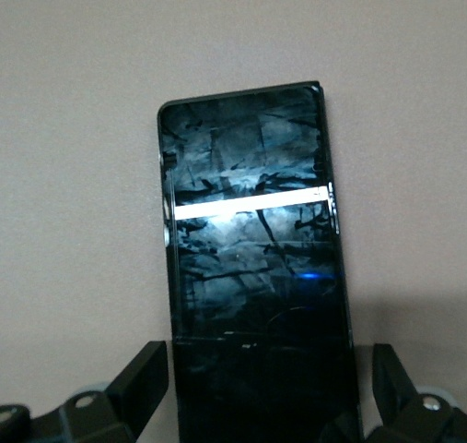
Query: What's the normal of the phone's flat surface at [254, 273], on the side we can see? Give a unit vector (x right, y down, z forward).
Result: (-0.24, -0.10, -0.96)
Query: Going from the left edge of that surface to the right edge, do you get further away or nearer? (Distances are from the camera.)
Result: Nearer
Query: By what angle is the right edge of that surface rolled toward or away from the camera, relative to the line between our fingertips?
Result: 4 deg toward the camera
